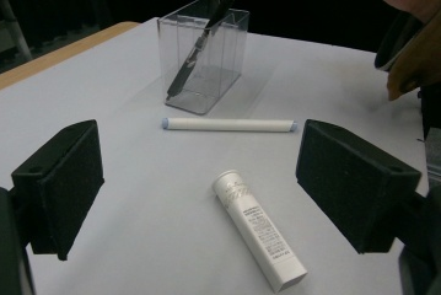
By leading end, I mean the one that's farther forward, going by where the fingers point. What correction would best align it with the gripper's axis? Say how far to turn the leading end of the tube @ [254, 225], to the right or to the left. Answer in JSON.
{"turn": "right", "degrees": 24}

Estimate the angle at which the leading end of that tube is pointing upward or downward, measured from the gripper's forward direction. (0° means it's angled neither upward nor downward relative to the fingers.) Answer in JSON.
{"direction": "up", "degrees": 26}

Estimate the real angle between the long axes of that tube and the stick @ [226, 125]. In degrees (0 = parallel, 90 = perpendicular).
63°

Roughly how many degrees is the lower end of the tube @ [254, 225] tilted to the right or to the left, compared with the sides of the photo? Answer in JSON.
{"direction": "right", "degrees": 34}

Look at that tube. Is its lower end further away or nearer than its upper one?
nearer

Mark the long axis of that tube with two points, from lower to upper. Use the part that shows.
[293, 283] and [221, 176]

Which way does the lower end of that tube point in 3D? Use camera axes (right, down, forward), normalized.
(0.47, 0.64, -0.61)

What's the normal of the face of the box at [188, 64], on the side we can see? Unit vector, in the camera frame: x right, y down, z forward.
(-0.33, 0.62, -0.71)

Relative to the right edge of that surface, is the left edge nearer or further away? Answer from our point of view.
further away

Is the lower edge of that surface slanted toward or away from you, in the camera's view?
away

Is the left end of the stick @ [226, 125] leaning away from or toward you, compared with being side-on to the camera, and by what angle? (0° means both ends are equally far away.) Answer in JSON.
{"direction": "toward", "degrees": 5}

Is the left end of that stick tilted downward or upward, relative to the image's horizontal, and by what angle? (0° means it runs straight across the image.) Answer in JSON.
{"direction": "up", "degrees": 2}

